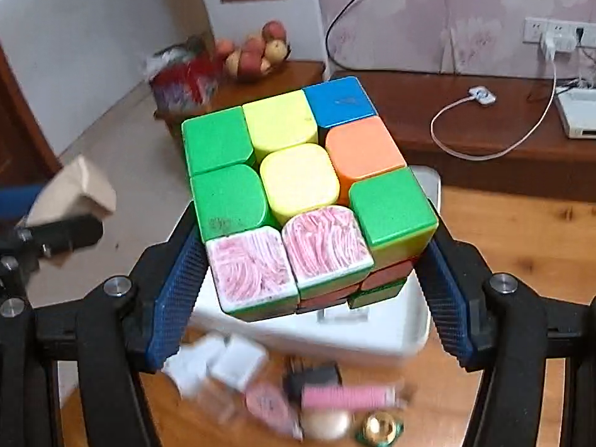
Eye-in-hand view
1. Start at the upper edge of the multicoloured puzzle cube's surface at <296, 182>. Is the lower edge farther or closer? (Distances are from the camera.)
Closer.
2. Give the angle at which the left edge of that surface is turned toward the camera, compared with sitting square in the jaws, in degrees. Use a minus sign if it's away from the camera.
-3
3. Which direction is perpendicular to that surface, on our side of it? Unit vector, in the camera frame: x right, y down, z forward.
(-0.07, -0.36, -0.93)
